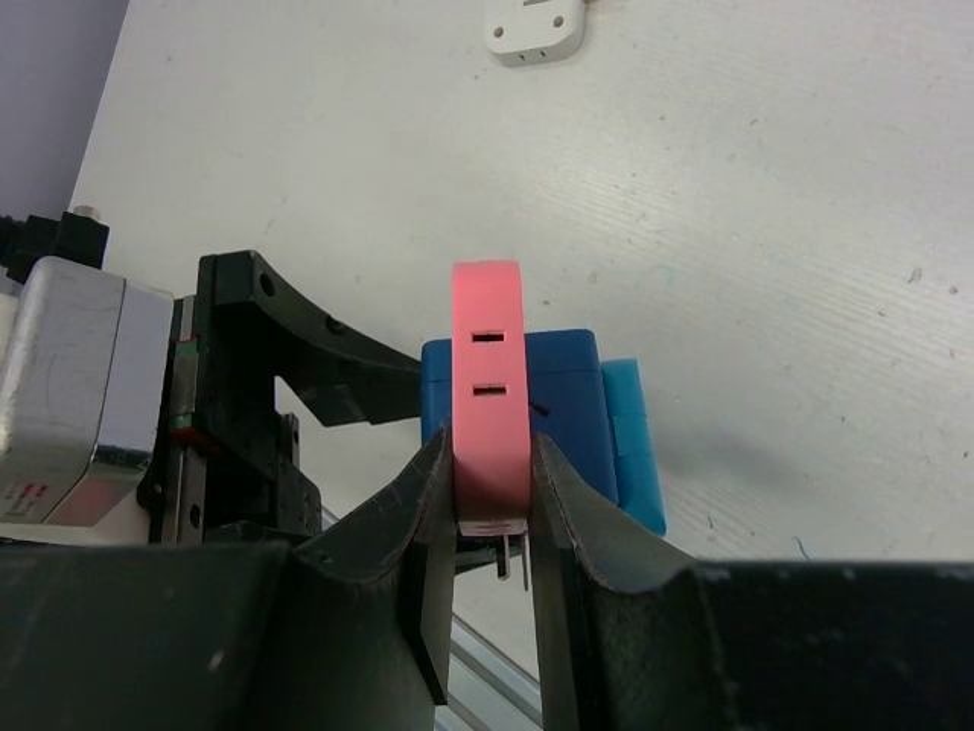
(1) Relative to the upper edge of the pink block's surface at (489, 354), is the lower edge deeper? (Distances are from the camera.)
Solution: no
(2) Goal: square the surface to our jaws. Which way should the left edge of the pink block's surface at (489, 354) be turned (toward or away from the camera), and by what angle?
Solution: 0°
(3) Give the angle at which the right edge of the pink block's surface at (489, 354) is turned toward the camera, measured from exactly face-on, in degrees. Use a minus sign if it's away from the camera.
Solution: 1
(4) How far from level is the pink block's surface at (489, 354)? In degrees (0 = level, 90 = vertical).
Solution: 31°
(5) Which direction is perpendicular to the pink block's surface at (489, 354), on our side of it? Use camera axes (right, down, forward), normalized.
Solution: [-0.02, -0.31, -0.95]
